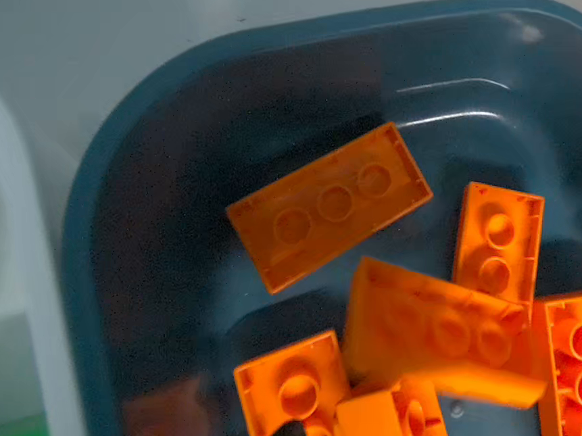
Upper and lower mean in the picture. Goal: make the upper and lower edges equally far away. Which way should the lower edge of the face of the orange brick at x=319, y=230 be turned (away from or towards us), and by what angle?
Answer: Turn it 2 degrees away from us.
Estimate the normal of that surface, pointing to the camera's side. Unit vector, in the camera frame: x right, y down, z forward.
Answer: (-0.11, -0.07, -0.99)
